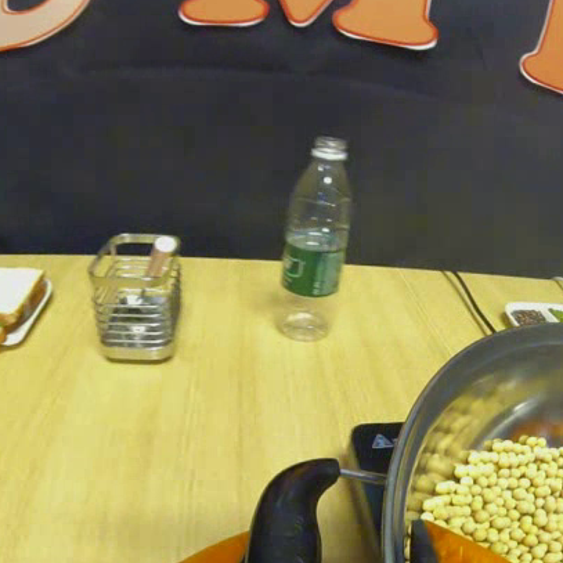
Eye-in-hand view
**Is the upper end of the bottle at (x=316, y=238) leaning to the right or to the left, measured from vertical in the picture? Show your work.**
Ends: upper (x=331, y=137); lower (x=302, y=340)
Result: Right

